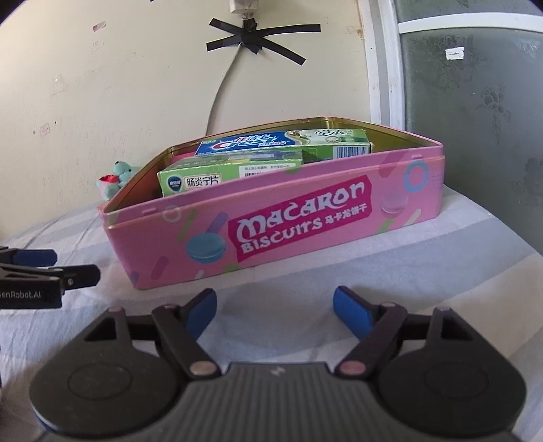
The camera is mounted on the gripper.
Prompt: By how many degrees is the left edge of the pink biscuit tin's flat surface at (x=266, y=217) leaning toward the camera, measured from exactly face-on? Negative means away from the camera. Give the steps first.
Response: Normal (right, down, forward): [0.19, 0.46, -0.87]
Result: 11

